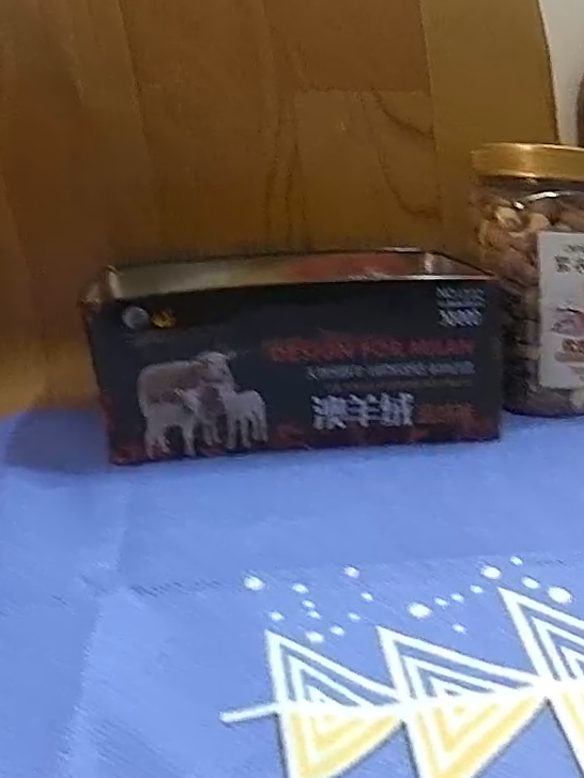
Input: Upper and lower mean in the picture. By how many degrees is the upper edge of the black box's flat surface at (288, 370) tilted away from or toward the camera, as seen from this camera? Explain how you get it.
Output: Normal (right, down, forward): (0.13, 0.25, -0.96)
Result: 13 degrees toward the camera
